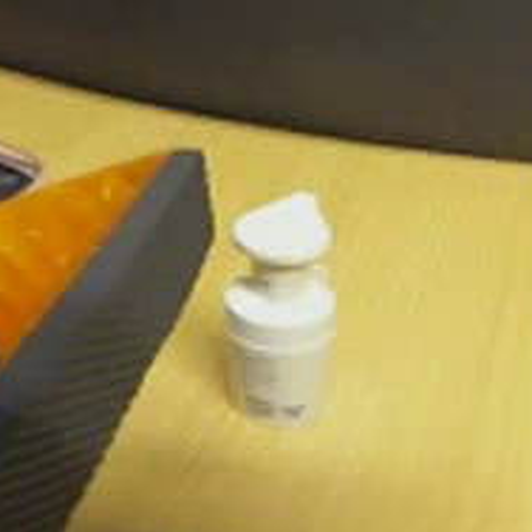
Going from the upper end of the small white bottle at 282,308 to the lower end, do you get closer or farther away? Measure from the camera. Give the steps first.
Ends: lower 275,422; upper 292,192
Axis, upper to lower (right, down, forward): [-0.05, 0.75, 0.66]
Result: Farther away
